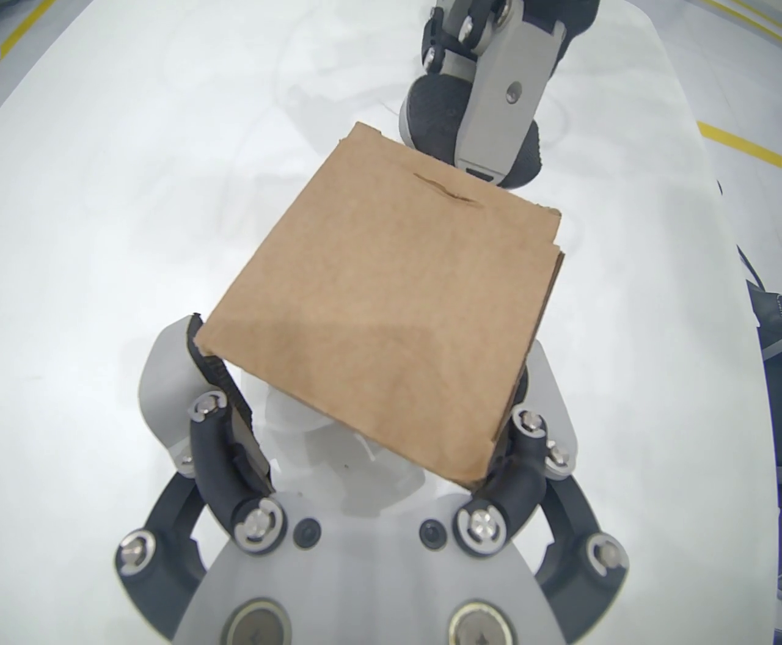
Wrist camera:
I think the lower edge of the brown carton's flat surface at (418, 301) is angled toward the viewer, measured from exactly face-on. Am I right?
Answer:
yes
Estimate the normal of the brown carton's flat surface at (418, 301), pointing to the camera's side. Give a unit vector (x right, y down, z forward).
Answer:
x=0.12, y=-0.31, z=-0.94
